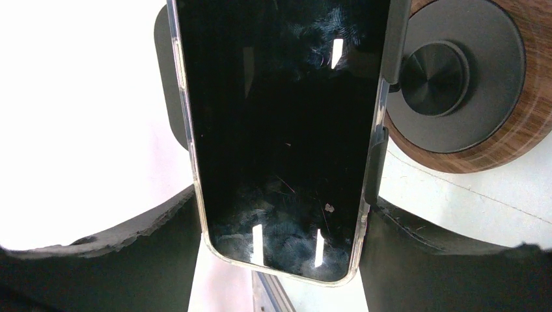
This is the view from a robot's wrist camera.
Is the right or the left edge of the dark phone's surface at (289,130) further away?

Left

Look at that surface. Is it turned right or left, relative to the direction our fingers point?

Left

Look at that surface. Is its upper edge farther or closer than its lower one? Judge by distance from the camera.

Closer

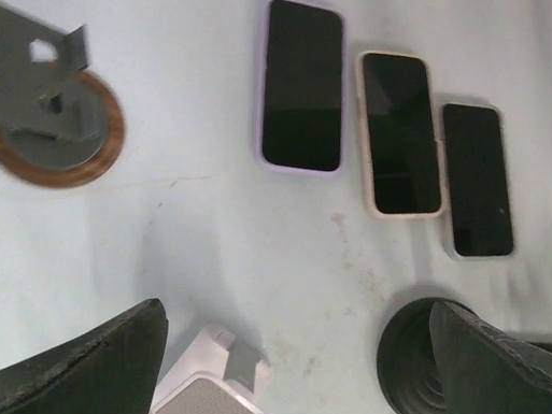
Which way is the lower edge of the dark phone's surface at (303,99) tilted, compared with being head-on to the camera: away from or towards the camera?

Towards

